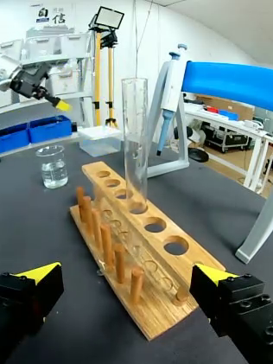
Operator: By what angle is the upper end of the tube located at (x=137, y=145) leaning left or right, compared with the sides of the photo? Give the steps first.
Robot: Ends: upper (x=135, y=78); lower (x=138, y=214)
Result: left by 1°
